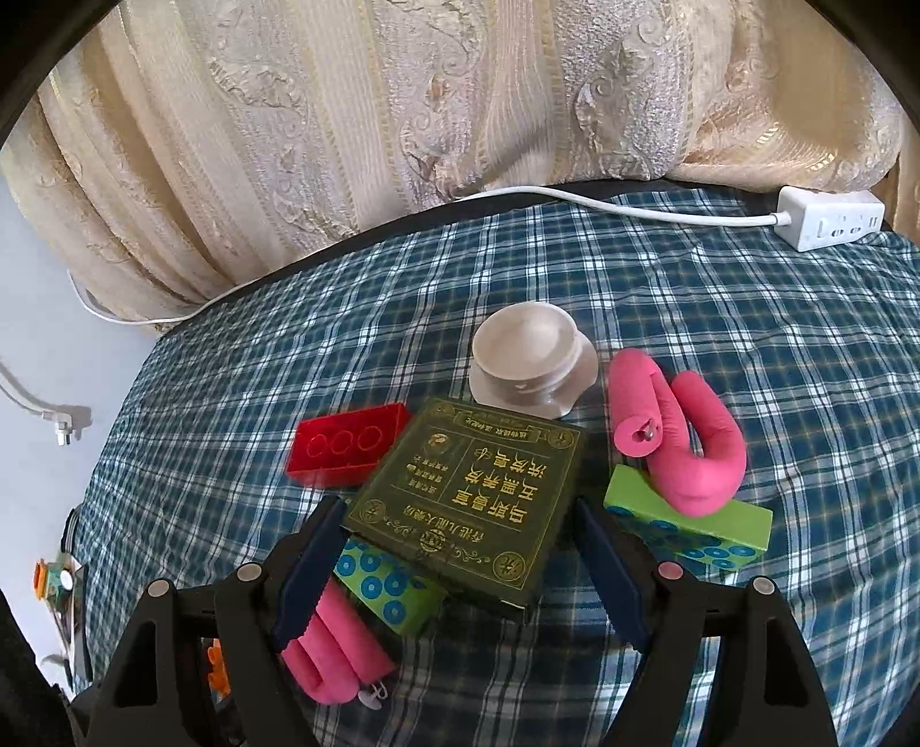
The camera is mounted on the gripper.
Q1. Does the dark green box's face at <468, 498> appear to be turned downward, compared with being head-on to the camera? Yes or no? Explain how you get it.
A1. Normal (right, down, forward): [-0.19, -0.75, -0.64]
Result: No.

